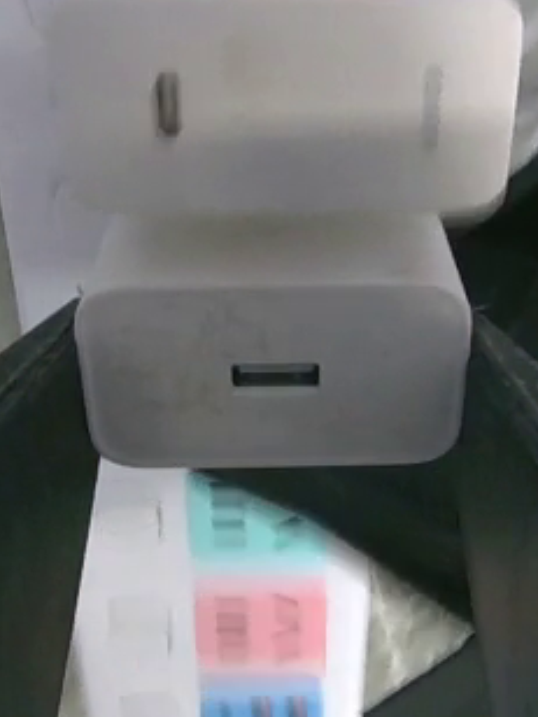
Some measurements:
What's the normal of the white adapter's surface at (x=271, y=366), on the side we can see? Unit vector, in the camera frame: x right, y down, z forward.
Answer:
[0.00, 0.56, -0.83]
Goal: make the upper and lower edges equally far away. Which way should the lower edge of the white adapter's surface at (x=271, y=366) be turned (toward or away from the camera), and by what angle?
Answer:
turn it toward the camera by 34 deg
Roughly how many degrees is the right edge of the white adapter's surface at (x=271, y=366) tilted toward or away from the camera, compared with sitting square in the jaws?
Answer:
away from the camera by 3 deg
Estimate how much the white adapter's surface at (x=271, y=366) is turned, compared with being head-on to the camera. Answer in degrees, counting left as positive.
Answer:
0
